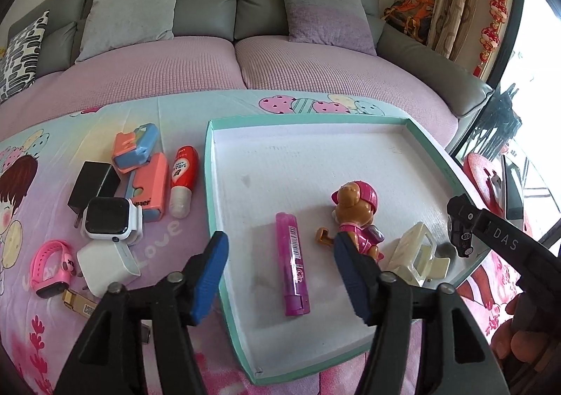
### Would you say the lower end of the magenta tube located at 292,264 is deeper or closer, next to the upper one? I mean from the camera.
closer

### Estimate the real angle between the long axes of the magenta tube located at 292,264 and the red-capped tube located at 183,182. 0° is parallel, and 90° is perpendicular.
3 degrees

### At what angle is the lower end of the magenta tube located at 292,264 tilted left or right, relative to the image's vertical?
8 degrees right

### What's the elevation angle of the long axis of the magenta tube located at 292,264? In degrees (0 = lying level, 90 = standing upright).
2 degrees

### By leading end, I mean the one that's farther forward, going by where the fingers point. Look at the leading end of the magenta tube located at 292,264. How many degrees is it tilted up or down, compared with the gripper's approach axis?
38 degrees up

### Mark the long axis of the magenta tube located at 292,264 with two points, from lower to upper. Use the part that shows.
298,316 and 285,212

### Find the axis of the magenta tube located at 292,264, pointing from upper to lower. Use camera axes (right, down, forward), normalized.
[0.11, 0.84, -0.53]

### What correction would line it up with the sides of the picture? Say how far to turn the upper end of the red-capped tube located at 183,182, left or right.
turn it 8 degrees left

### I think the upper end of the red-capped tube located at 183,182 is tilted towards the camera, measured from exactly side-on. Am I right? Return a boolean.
false

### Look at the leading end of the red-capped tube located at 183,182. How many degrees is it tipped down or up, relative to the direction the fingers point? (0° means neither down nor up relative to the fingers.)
41 degrees up

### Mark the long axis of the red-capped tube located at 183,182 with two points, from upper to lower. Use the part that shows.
189,145 and 179,219

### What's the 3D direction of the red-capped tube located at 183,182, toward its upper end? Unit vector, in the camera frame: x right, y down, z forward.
[-0.13, -0.86, 0.49]

